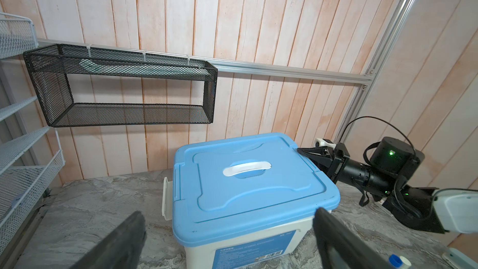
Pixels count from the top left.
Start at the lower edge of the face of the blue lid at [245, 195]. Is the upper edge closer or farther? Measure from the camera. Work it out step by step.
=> Normal (right, down, forward): [0.06, -0.84, -0.55]
Result: farther
